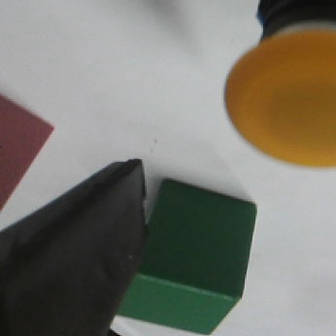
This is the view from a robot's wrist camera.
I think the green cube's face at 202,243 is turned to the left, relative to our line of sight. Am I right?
No

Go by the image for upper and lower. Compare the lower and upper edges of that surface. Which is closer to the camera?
Lower

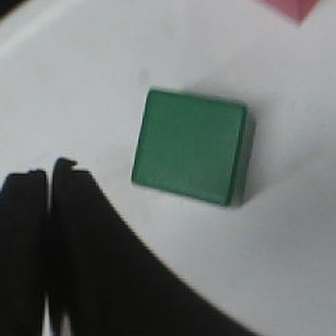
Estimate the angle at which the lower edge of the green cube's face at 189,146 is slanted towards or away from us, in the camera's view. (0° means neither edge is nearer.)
2 degrees towards

